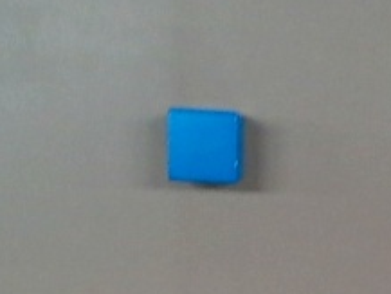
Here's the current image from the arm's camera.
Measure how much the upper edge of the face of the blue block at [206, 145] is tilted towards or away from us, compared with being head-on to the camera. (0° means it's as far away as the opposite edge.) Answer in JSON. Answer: {"direction": "none", "degrees": 0}
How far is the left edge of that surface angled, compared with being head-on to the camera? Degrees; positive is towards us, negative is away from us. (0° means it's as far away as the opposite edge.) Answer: -4
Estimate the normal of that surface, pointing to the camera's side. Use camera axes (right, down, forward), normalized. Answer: [-0.08, 0.00, -1.00]
